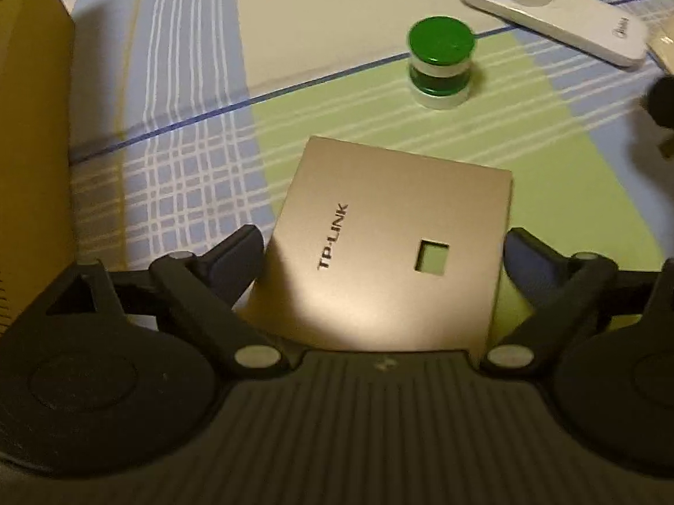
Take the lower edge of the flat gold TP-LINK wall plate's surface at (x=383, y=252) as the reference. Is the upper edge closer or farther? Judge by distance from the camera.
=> Farther.
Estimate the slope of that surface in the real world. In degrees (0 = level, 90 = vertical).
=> 1 deg.
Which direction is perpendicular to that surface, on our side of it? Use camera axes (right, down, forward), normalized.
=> [-0.15, -0.31, -0.94]
